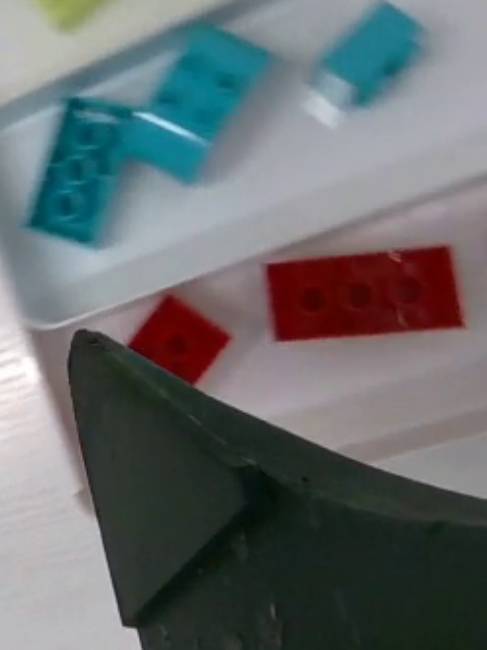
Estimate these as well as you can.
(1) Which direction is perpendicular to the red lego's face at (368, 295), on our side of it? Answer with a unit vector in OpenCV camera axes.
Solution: x=0.02, y=0.03, z=-1.00
